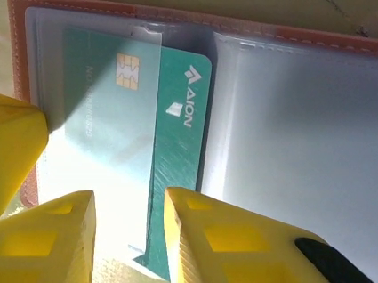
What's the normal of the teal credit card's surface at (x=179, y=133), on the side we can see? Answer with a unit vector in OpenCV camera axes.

[-0.33, 0.38, -0.86]

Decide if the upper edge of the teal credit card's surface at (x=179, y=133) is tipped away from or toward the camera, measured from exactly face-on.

toward

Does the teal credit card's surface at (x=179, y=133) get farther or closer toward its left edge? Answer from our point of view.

farther

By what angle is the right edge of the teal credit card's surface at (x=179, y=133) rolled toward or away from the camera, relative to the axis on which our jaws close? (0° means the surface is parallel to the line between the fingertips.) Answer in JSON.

{"direction": "toward", "degrees": 29}

